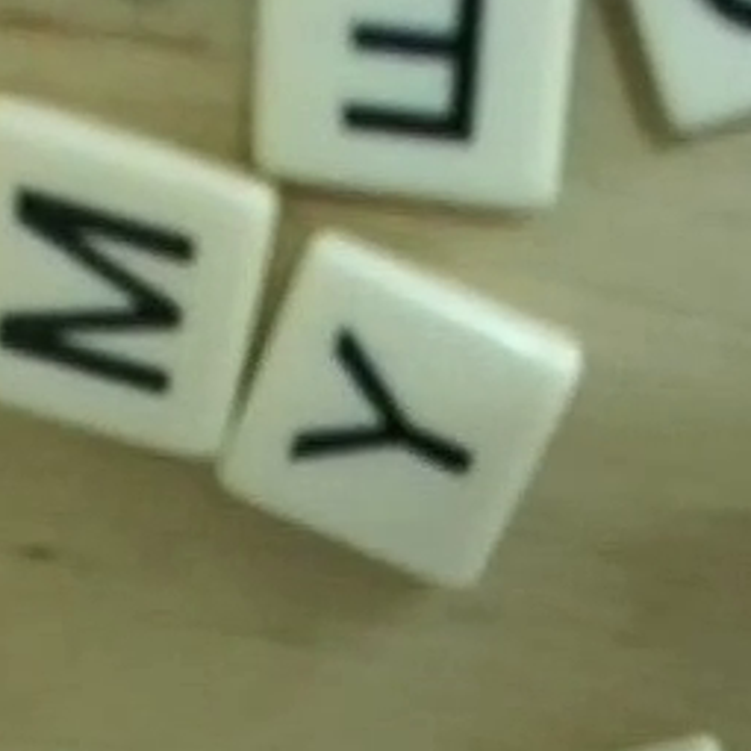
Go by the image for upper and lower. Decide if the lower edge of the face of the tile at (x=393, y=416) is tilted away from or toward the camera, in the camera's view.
Away.
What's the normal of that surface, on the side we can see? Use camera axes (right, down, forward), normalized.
[-0.11, 0.33, -0.94]
